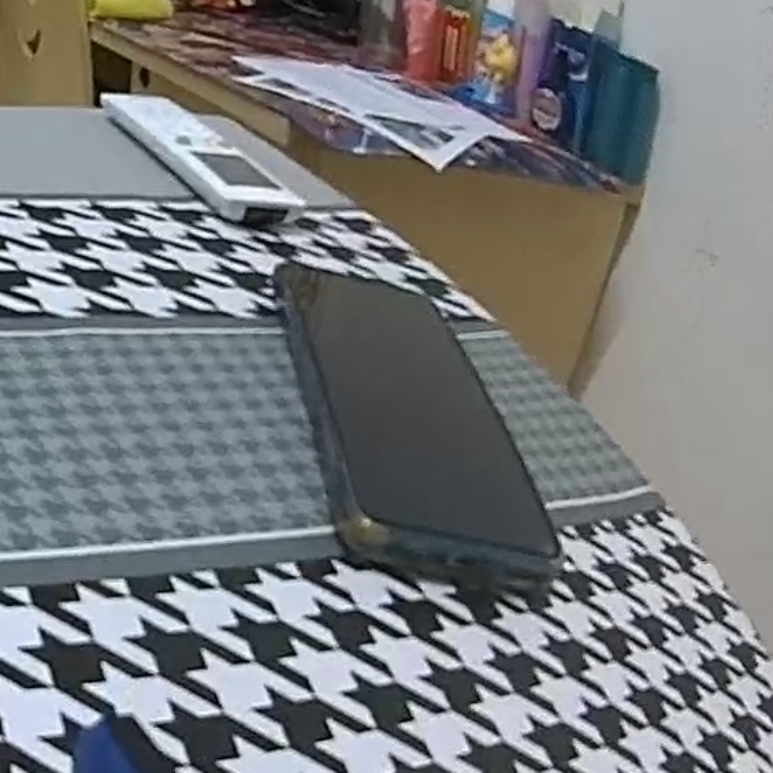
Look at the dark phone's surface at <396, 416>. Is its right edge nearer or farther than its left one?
Farther.
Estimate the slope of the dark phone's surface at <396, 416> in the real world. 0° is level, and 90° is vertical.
1°.
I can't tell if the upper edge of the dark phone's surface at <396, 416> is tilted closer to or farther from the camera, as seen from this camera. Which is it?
Farther.
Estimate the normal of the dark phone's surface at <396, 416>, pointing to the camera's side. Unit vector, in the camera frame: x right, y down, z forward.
x=0.32, y=-0.84, z=-0.45
